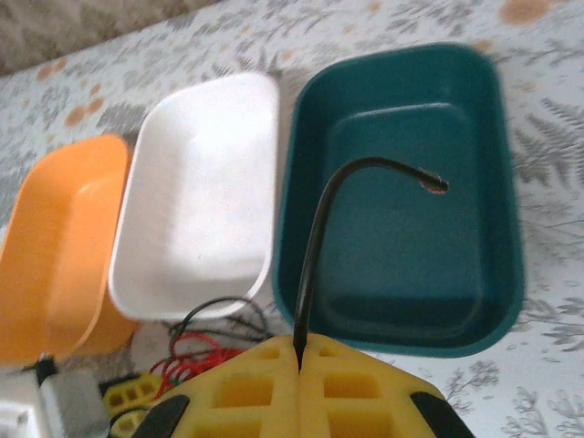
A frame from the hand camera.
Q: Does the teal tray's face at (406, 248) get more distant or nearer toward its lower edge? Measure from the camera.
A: Nearer.
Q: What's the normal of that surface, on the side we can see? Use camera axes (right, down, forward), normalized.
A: x=-0.36, y=-0.36, z=-0.86
